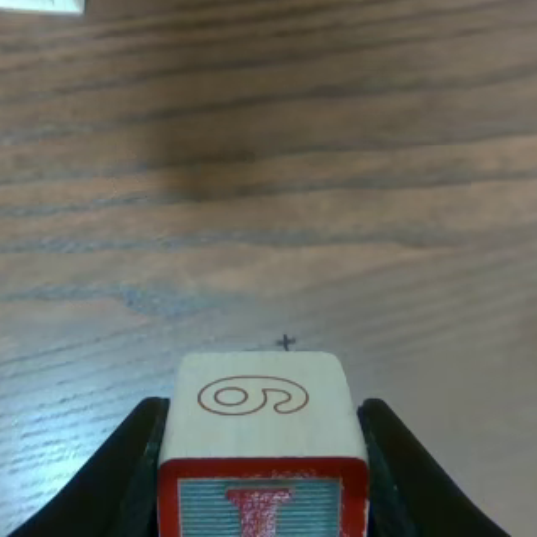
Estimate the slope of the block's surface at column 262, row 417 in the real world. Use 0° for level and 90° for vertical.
78°
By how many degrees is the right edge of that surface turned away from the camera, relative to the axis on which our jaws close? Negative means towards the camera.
-2
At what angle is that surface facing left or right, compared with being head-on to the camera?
Left by 2°
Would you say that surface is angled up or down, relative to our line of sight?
Up
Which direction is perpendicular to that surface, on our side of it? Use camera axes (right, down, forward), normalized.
x=-0.01, y=-0.94, z=-0.35
